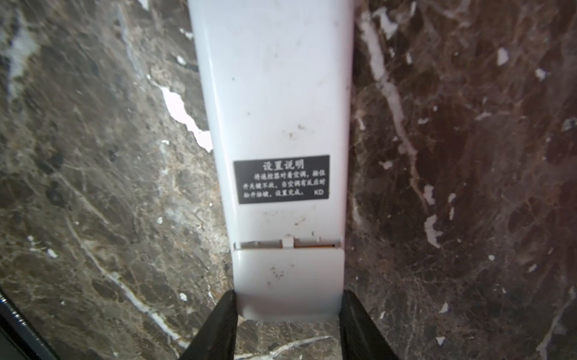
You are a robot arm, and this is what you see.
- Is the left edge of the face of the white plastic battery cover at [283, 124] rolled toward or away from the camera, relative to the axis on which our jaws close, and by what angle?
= 2° toward the camera.
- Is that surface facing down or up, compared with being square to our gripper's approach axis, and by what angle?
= 7° up.
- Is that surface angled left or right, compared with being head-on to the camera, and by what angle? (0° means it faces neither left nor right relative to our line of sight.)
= 1° right.
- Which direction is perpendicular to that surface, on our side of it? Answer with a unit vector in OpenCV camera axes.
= [0.05, 0.30, -0.95]
